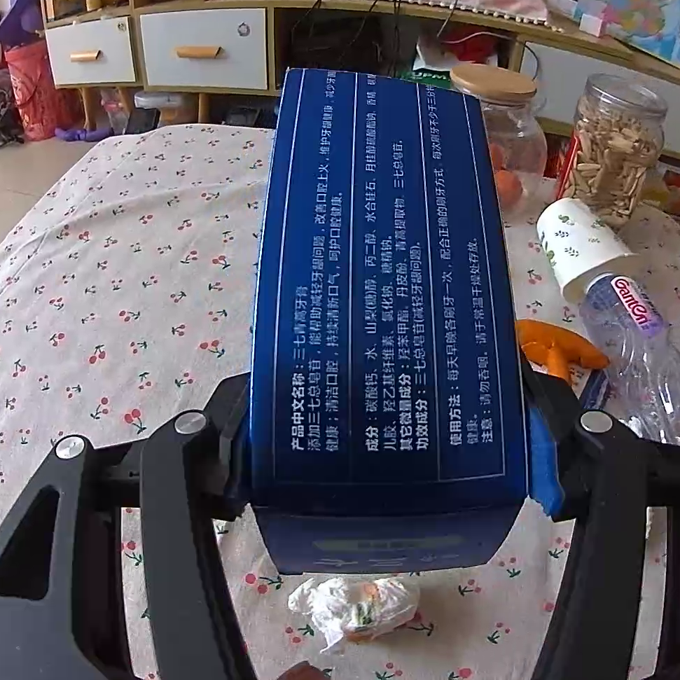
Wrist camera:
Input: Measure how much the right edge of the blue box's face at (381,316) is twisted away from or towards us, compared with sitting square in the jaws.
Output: 5 degrees away from us.
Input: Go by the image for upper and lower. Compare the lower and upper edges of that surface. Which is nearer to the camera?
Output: The lower edge.
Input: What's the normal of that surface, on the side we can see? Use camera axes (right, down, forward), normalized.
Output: x=-0.02, y=-0.25, z=-0.97
